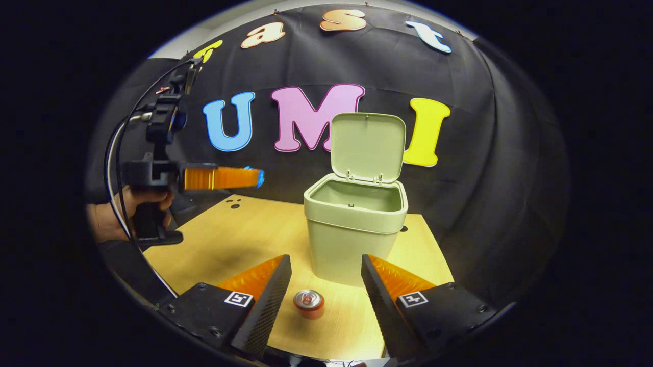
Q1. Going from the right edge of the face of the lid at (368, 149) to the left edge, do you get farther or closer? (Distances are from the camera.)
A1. Farther

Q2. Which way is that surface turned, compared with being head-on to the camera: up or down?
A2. Down

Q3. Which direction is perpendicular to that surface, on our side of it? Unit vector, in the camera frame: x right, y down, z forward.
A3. x=-0.37, y=0.37, z=-0.85

